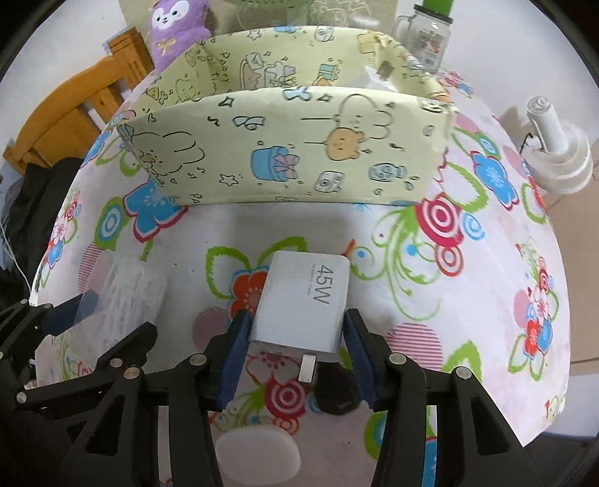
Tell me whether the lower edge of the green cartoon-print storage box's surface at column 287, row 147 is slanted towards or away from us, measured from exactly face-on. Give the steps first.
Normal (right, down, forward): x=-0.02, y=0.91, z=-0.42
Result: away from us
